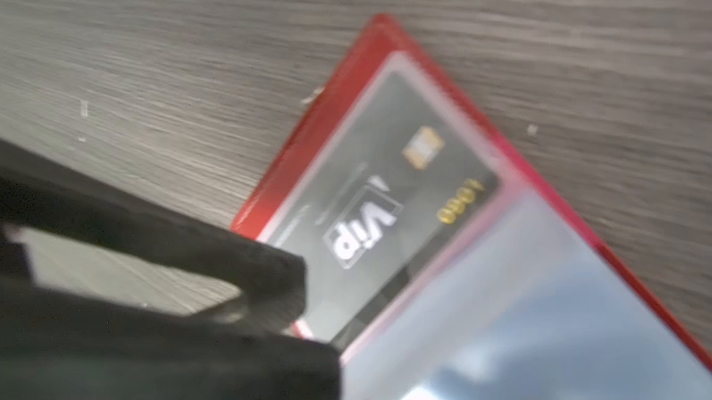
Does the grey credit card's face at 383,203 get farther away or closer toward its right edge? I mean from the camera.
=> closer
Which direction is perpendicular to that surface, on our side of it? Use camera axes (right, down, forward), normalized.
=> x=-0.56, y=-0.05, z=-0.83
